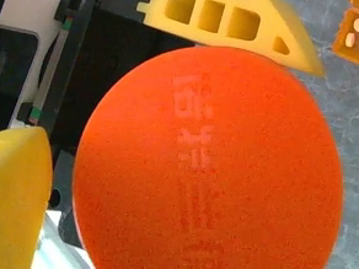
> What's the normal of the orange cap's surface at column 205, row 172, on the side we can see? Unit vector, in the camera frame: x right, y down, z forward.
(-0.20, 0.10, -0.98)
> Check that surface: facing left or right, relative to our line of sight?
left
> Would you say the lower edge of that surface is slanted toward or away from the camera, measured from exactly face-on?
away
